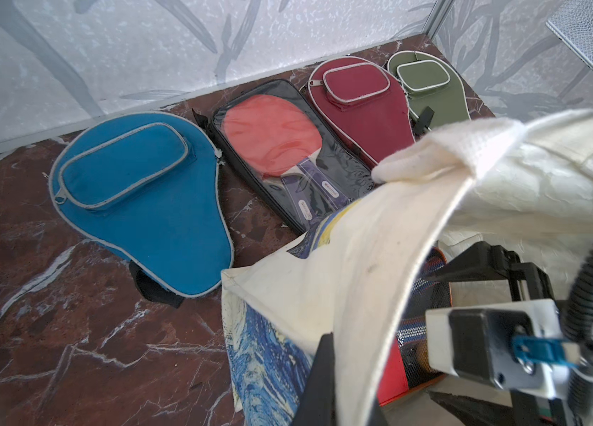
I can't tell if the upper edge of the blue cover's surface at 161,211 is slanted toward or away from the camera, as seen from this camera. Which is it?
Away
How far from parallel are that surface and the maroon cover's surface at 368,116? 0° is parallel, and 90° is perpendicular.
3 deg
